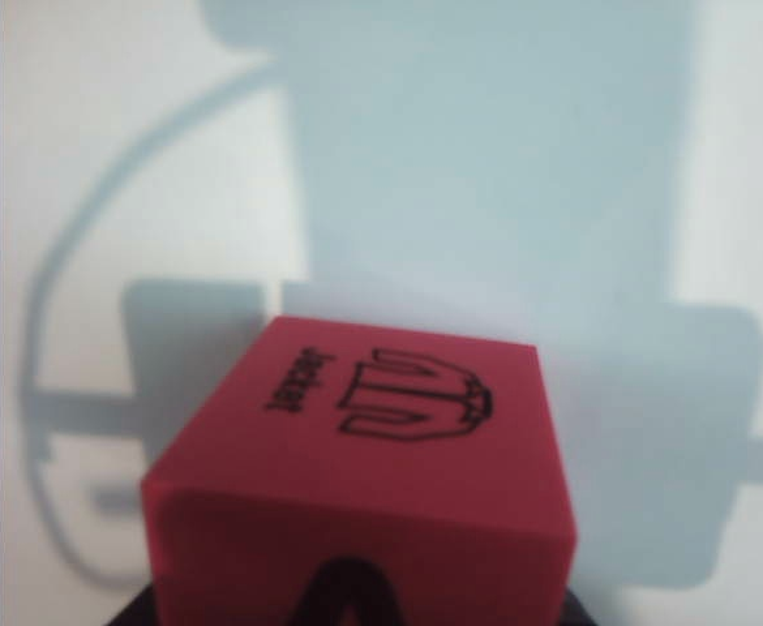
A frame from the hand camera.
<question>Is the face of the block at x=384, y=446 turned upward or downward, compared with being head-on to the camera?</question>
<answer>upward</answer>
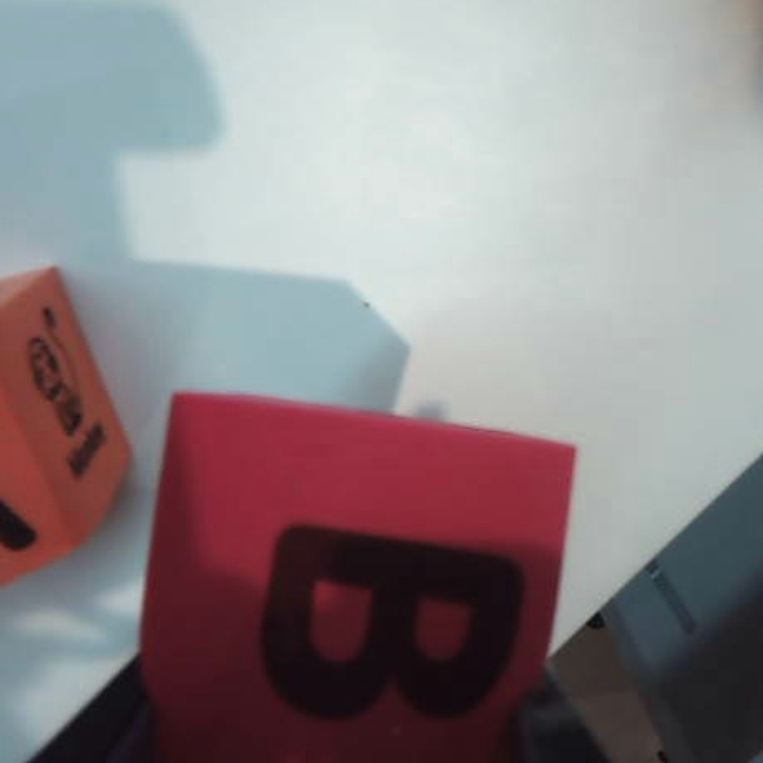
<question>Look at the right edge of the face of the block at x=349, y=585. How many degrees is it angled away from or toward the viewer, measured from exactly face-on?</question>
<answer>toward the viewer by 5 degrees</answer>
